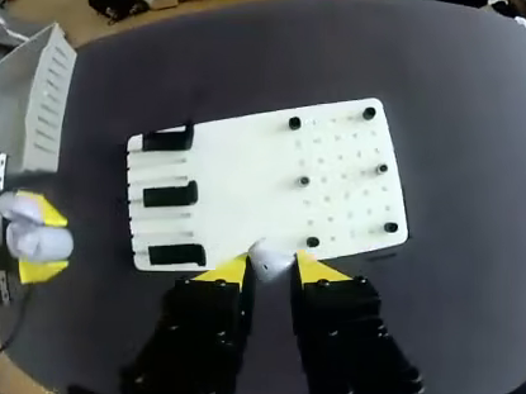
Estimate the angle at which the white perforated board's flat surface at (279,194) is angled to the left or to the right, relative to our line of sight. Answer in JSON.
{"direction": "left", "degrees": 3}
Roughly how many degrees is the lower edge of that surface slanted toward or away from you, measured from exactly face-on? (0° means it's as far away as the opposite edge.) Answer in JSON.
{"direction": "toward", "degrees": 5}
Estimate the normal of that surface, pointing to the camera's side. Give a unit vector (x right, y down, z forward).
[-0.12, -0.07, -0.99]
